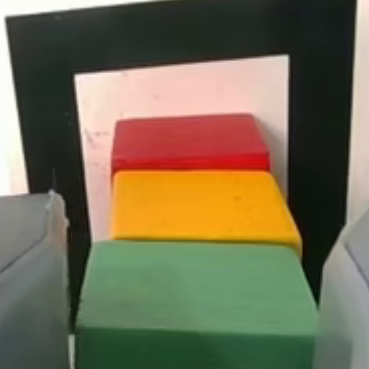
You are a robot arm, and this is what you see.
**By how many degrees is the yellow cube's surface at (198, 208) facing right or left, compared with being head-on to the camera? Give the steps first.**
Normal (right, down, forward): (0.00, -0.94, -0.34)
Result: 1 degree right

